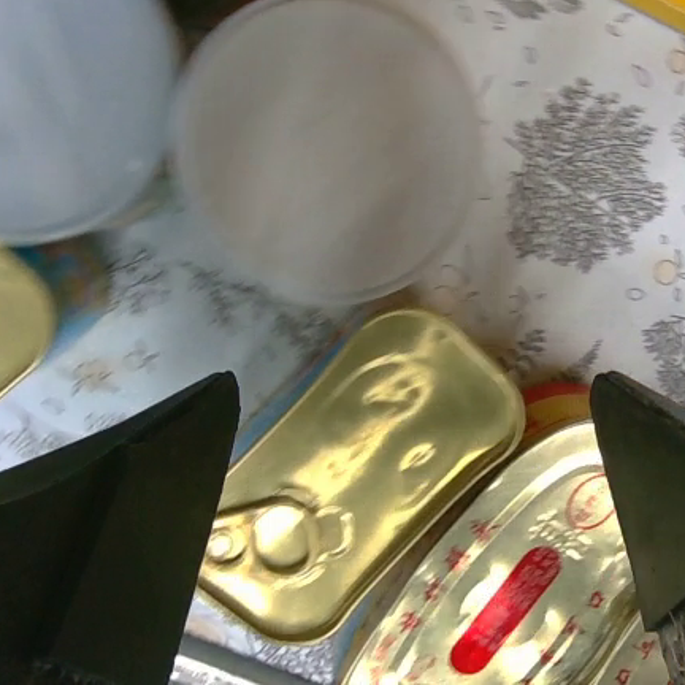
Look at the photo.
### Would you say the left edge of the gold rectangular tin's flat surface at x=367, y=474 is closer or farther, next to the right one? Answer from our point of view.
closer

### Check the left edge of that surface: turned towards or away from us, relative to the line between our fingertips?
towards us

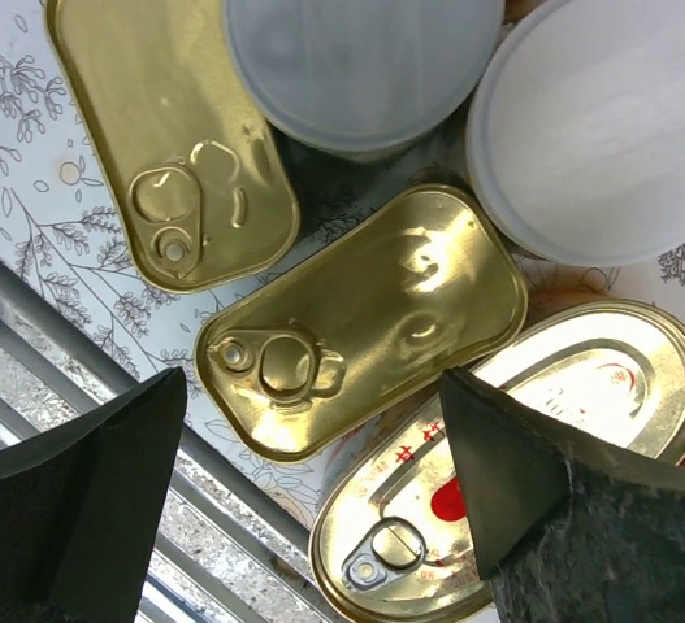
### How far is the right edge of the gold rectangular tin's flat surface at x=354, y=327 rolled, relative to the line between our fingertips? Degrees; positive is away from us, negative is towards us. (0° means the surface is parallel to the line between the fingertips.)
-3

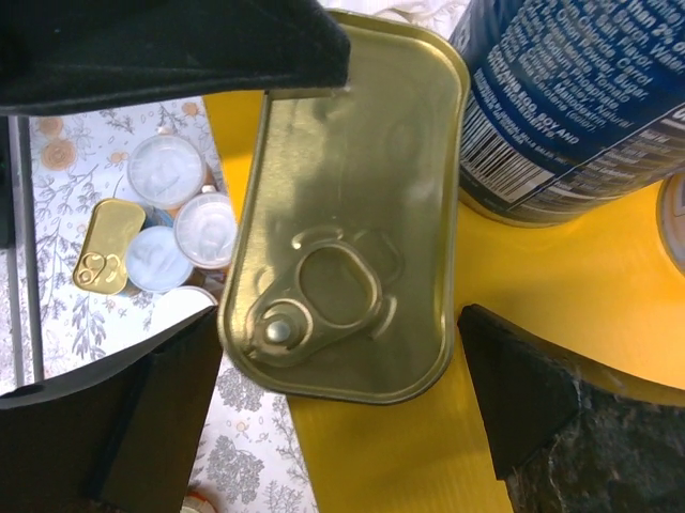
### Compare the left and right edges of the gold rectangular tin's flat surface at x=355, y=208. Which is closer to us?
the left edge

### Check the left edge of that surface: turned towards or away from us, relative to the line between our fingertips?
towards us

